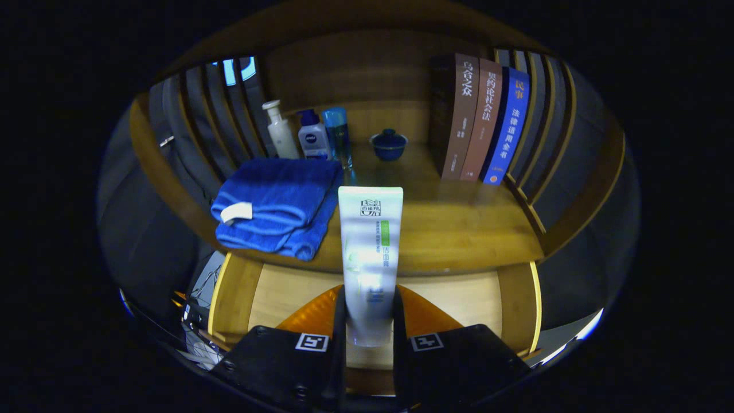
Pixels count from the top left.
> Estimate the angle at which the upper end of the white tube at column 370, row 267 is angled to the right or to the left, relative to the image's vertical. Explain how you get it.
Ends: upper column 369, row 186; lower column 371, row 346
Result: 0 degrees
